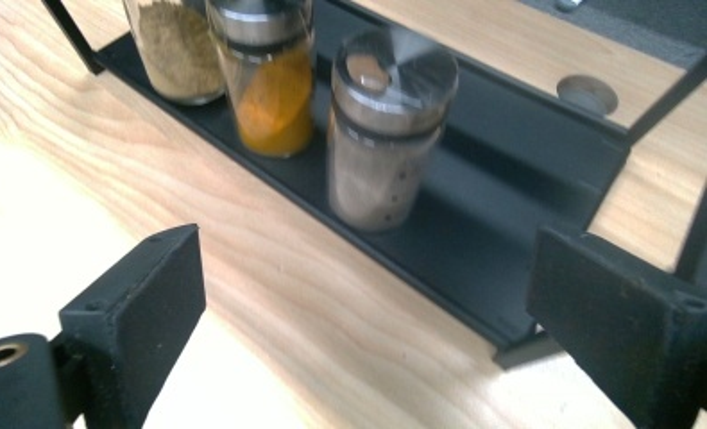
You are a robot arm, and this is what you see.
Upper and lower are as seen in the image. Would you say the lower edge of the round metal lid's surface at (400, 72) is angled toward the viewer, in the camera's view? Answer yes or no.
yes
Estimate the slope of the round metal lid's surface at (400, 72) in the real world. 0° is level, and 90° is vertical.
2°
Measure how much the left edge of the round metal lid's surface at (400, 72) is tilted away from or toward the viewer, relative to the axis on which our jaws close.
0°
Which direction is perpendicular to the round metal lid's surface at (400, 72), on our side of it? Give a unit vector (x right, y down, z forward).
x=0.07, y=-0.44, z=-0.89
